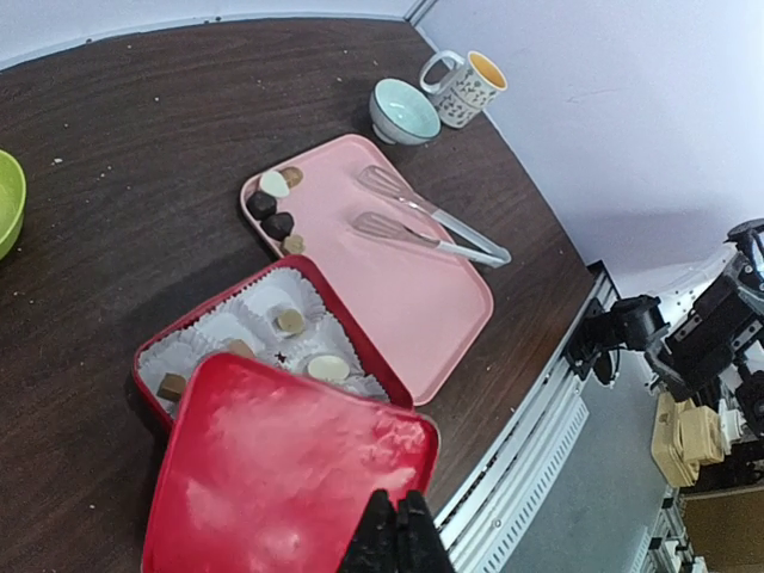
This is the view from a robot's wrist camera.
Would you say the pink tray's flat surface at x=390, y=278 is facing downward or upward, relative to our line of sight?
Upward

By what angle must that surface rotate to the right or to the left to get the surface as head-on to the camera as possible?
Turn it to the left by 35°

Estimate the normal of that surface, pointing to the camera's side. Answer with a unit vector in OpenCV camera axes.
x=0.52, y=-0.35, z=-0.78

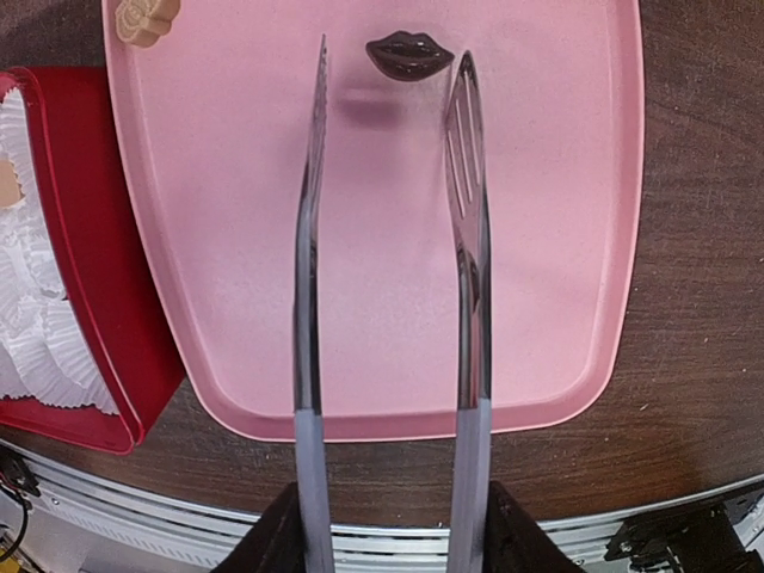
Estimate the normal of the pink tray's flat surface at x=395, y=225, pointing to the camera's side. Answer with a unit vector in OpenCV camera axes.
x=-0.04, y=0.42, z=-0.90

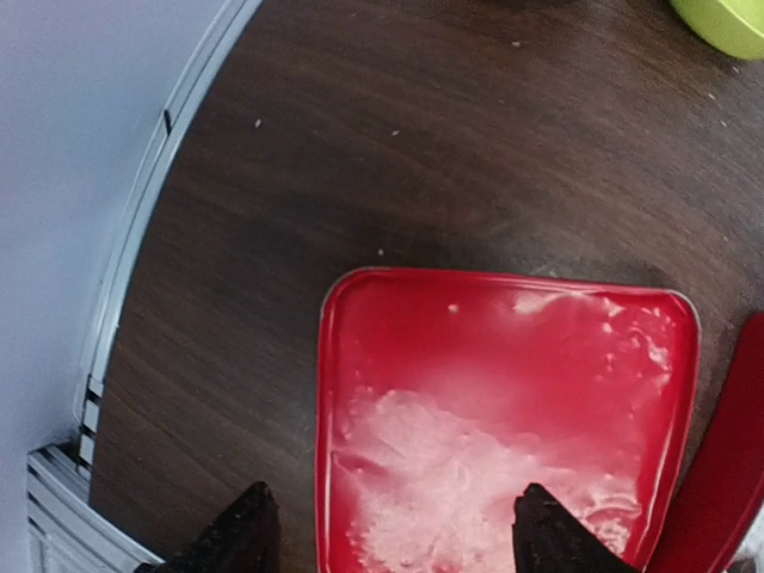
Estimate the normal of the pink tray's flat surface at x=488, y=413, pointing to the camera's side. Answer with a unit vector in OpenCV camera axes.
x=-0.09, y=-0.02, z=-1.00

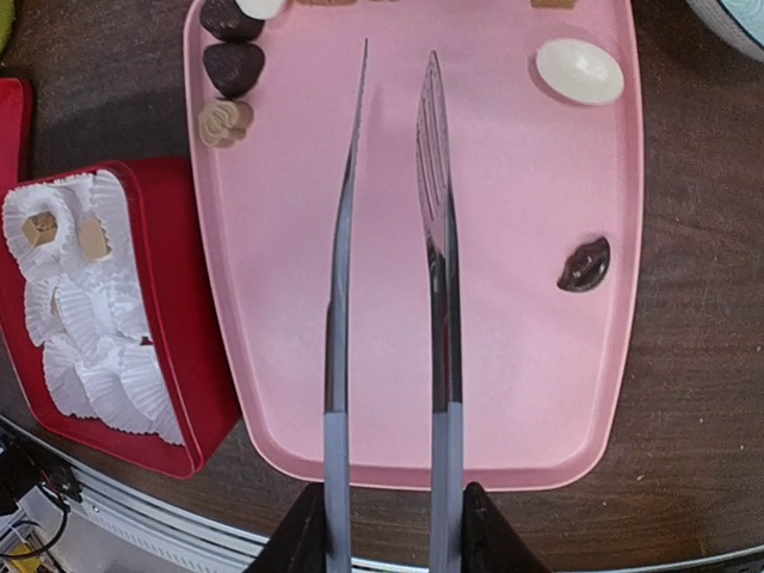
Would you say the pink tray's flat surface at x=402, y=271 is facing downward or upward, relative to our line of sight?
Downward

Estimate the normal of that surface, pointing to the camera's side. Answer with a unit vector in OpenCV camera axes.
x=-0.18, y=0.32, z=-0.93

